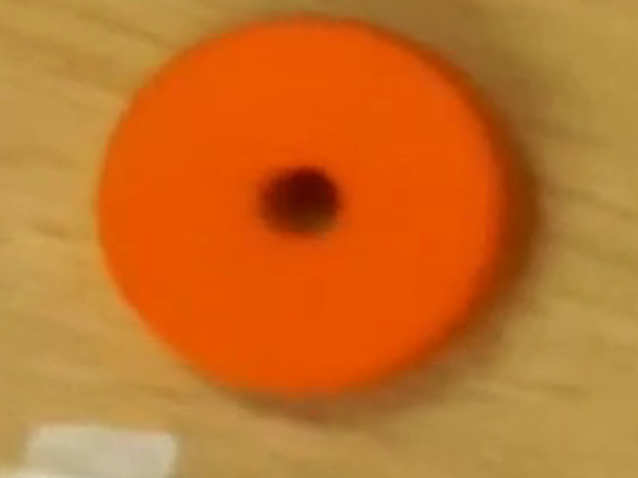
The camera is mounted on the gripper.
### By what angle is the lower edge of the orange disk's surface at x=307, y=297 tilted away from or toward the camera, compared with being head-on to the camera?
4 degrees away

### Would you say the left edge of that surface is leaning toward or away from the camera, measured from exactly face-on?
away

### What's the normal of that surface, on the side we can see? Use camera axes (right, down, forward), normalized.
(-0.27, 0.04, -0.96)

